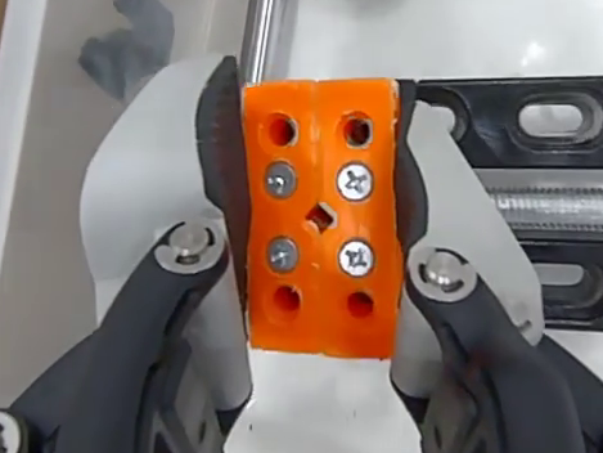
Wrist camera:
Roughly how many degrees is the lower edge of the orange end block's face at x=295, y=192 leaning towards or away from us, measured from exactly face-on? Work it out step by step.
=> Normal (right, down, forward): x=-0.26, y=0.10, z=-0.96
Result: away by 3°
